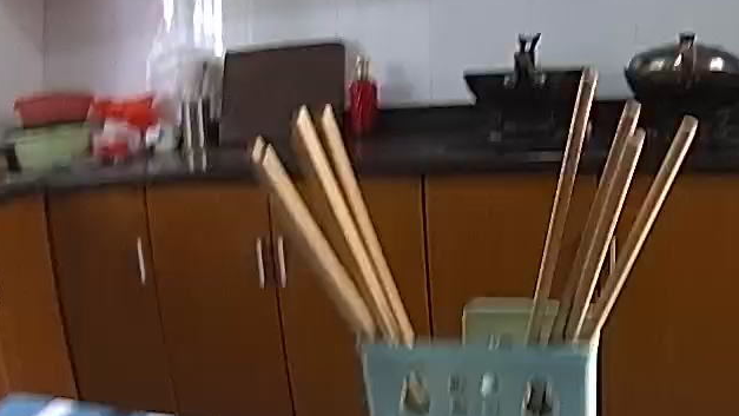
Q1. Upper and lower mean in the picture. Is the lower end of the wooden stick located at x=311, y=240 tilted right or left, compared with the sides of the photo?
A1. right

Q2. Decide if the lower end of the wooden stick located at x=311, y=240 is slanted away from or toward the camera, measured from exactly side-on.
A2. away

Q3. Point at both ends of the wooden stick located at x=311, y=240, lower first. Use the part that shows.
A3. x=372, y=339 and x=253, y=140

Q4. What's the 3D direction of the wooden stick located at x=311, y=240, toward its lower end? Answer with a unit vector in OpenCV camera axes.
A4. [0.46, 0.81, 0.36]

